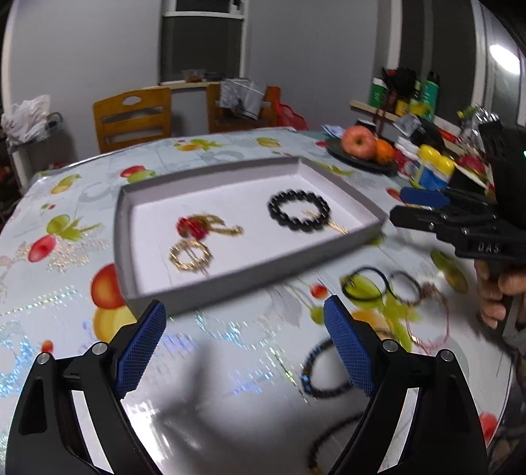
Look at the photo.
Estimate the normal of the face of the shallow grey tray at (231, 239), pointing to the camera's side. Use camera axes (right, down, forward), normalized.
(0.10, -0.76, -0.64)

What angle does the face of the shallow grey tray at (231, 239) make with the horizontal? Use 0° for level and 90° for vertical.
0 degrees

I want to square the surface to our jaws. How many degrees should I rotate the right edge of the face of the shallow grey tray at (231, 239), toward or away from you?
Turn it toward me by 2 degrees

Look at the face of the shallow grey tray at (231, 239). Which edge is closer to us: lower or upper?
The lower edge

